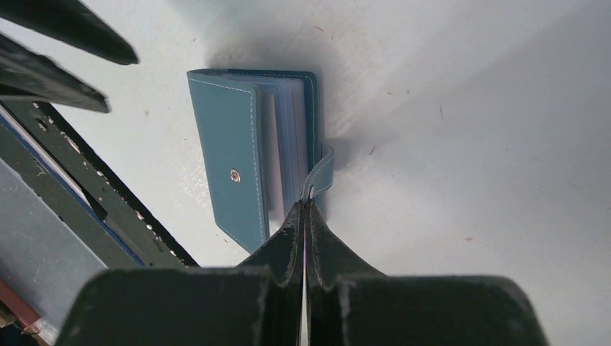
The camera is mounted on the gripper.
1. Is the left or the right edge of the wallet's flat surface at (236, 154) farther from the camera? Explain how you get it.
Normal (right, down, forward): x=-0.70, y=0.26, z=-0.67
Result: Left
